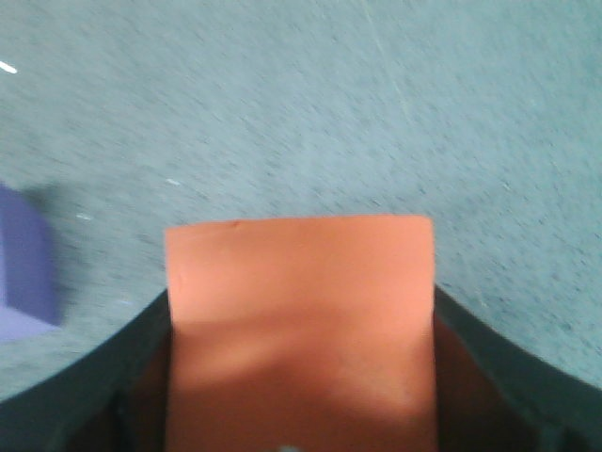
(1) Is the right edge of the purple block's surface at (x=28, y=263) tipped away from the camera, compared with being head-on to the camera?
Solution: yes
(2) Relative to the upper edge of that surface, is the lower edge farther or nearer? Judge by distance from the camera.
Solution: nearer
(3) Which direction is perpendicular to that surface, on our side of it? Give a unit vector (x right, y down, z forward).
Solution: [0.96, -0.22, 0.20]
